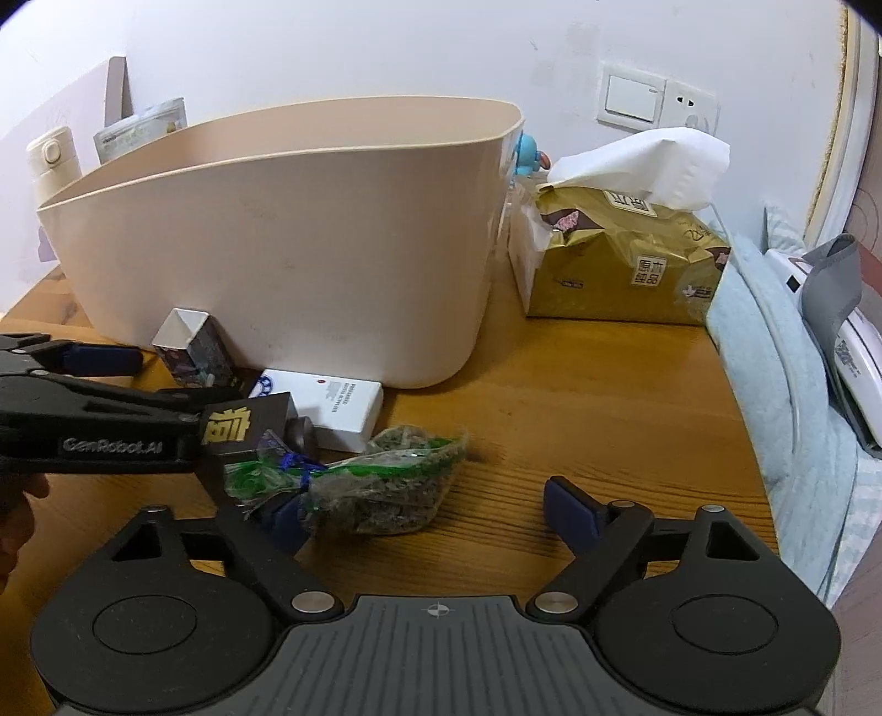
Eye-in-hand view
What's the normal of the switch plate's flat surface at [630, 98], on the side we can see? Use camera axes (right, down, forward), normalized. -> [-0.20, 0.63, -0.75]
